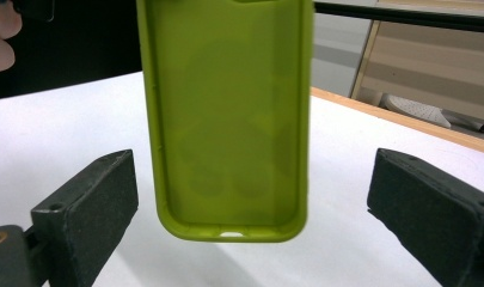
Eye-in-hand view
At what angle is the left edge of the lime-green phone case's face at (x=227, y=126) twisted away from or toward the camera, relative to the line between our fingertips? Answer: 7° away from the camera.
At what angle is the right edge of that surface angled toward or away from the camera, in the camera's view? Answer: 7° toward the camera.
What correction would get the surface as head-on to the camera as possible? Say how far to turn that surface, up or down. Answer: Turn it 9° up.
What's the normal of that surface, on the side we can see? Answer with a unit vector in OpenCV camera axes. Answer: x=-0.07, y=0.23, z=-0.97
